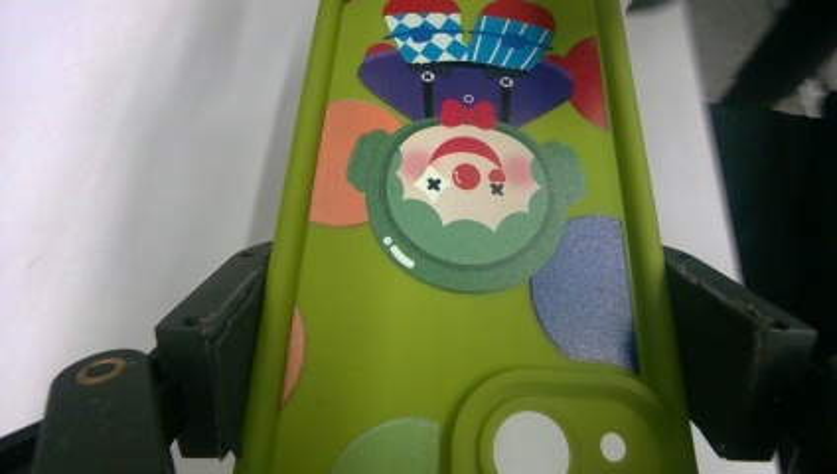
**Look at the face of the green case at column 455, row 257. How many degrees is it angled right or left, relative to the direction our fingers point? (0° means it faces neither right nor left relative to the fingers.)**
1° right

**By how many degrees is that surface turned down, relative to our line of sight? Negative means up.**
-17

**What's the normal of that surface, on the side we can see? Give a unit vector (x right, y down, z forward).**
(0.01, -0.33, -0.94)

